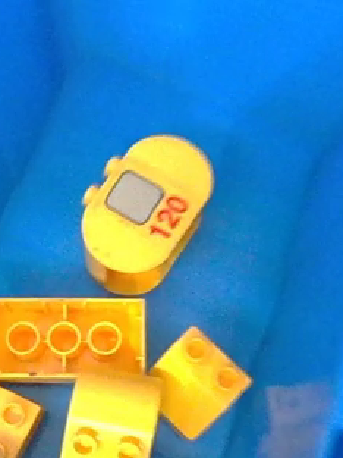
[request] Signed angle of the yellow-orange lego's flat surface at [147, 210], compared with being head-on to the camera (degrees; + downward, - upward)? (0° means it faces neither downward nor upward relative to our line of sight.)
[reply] -24
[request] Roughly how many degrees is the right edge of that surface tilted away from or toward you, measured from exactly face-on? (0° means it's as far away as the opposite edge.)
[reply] Away from me by 5 degrees
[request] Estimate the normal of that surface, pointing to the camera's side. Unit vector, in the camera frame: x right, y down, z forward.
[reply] [0.11, -0.38, -0.92]
